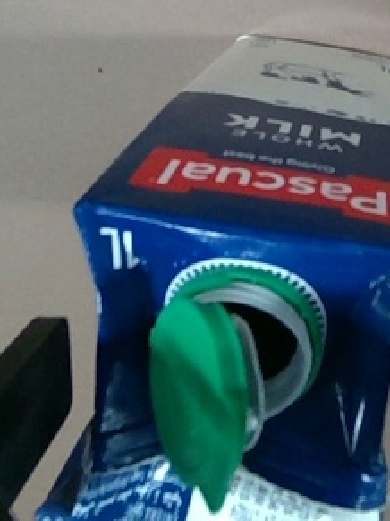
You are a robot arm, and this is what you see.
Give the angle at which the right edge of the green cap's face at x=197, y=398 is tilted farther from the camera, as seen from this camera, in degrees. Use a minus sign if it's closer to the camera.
-44
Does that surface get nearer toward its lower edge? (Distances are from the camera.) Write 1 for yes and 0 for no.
0
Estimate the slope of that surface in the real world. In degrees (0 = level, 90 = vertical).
29°
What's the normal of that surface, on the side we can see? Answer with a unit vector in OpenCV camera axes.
x=-0.65, y=0.24, z=-0.72
